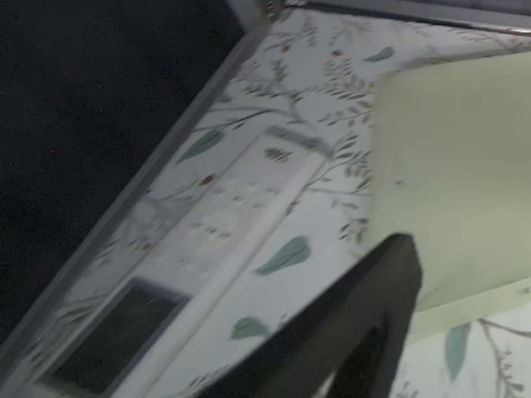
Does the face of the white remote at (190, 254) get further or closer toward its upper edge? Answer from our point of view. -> Further
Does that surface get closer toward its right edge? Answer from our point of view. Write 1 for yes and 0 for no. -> 1
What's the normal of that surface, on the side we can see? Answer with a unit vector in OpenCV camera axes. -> x=-0.34, y=-0.44, z=-0.83
